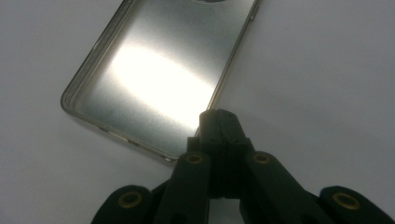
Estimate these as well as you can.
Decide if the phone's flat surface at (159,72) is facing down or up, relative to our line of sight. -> up
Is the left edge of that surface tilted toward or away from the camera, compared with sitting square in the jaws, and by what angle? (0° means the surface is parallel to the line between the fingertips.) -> away from the camera by 2 degrees
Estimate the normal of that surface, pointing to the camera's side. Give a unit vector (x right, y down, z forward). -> [-0.02, -0.26, -0.97]
